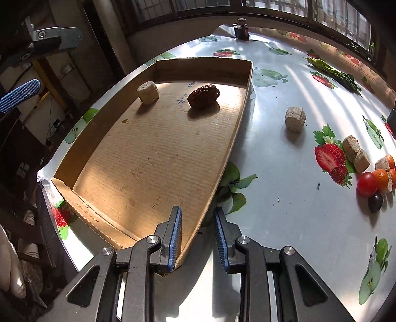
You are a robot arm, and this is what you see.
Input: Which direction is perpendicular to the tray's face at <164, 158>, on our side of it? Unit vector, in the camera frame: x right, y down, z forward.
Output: [-0.13, -0.52, -0.84]
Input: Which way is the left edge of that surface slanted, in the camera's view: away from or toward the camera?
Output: away from the camera
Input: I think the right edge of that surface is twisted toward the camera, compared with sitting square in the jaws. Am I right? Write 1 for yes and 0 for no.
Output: 1
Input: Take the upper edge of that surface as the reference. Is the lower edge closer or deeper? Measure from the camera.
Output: closer
